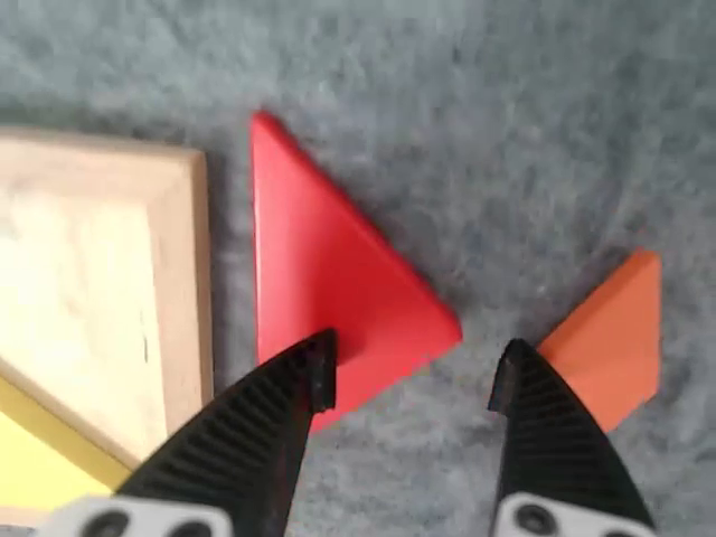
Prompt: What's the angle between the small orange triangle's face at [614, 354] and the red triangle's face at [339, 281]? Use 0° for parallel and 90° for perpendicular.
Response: 4 deg

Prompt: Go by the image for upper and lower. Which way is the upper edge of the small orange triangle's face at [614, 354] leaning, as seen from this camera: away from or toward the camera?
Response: toward the camera

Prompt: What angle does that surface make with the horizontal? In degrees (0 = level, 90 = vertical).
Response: 3 deg

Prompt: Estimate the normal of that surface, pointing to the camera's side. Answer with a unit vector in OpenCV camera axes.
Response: [0.01, 0.49, -0.87]

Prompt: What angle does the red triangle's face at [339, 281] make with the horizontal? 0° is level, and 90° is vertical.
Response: 2 deg

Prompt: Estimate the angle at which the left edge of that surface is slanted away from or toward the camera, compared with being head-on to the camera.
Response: 6 deg away from the camera

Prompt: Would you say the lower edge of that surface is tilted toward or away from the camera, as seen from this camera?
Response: away from the camera

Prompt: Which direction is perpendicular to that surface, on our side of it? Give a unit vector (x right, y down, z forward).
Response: [-0.06, 0.51, -0.86]

